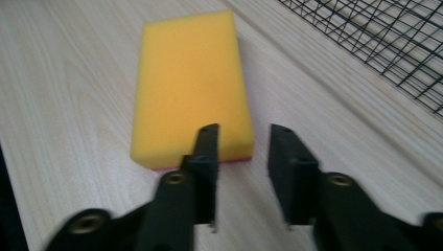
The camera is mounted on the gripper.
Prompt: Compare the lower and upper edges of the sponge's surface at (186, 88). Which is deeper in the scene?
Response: Upper

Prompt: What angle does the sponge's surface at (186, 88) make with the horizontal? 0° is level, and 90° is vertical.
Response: 1 deg

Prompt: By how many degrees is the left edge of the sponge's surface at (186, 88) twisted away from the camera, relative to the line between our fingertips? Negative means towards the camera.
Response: 7

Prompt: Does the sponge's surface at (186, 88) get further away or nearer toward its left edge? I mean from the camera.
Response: Further away

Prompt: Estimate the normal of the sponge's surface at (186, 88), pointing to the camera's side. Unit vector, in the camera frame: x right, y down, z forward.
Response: [-0.10, -0.40, -0.91]

